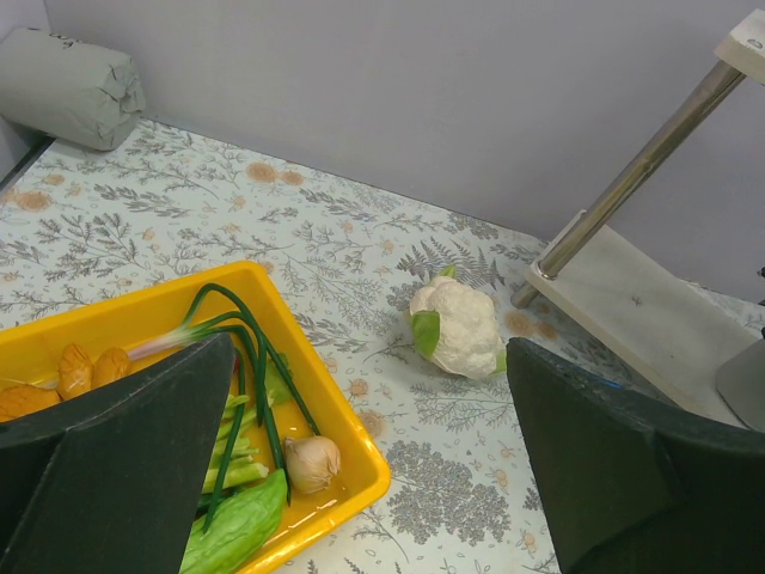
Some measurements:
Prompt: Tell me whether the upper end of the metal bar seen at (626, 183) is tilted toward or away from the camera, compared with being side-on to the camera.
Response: toward

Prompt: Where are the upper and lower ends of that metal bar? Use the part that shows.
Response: (733, 67) and (542, 275)

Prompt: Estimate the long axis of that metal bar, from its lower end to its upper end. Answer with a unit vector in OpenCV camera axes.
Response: [0.31, -0.59, -0.75]

